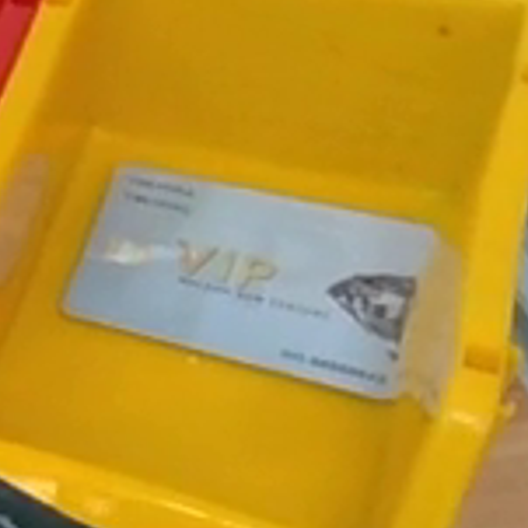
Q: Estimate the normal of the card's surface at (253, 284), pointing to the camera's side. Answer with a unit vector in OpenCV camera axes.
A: (0.15, -0.58, -0.80)
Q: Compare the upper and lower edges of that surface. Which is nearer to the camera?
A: the lower edge
